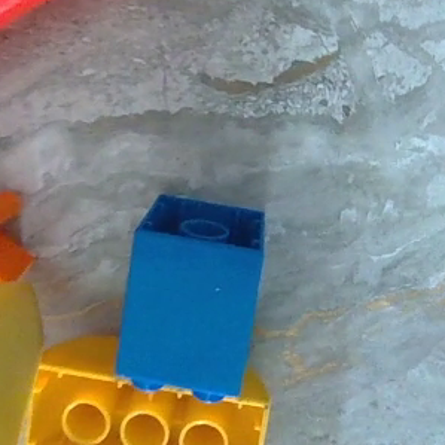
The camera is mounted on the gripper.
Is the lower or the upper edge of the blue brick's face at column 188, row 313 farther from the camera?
Lower.

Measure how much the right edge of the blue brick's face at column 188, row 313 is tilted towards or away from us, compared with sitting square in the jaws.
Towards by 2°.

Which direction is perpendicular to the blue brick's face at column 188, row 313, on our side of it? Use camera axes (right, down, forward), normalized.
[-0.07, 0.32, -0.94]

